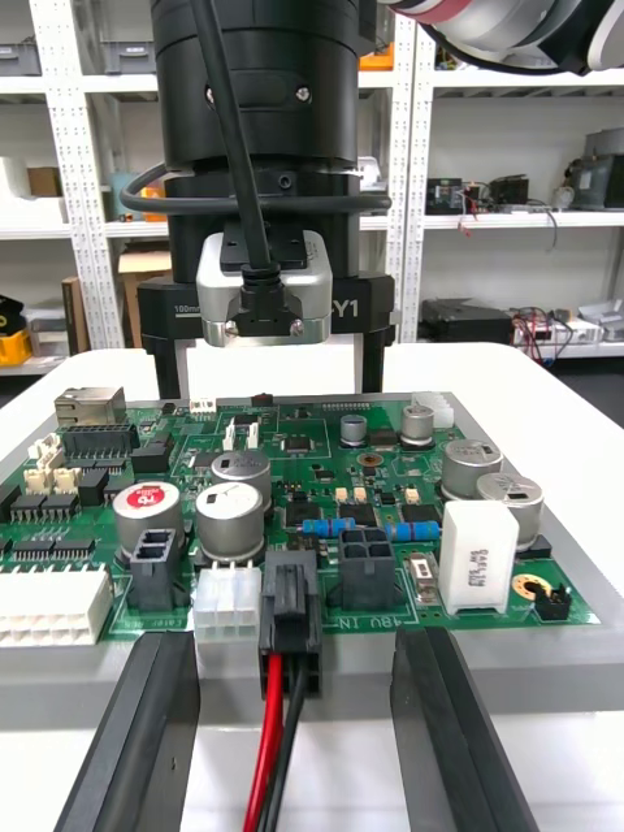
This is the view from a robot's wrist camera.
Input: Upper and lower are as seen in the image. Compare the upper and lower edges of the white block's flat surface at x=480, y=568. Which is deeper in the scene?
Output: lower
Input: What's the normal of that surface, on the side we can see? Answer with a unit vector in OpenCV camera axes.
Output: [0.00, 0.29, -0.96]
